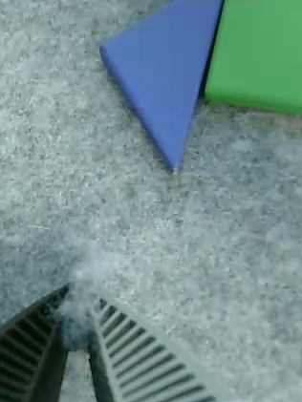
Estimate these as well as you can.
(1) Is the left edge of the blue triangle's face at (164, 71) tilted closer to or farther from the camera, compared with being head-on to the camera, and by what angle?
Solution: 1° farther
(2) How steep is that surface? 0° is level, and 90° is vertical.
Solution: 2°
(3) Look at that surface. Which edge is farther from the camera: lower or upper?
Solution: upper
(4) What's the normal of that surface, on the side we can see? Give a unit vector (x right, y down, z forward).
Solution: x=-0.03, y=-0.19, z=-0.98
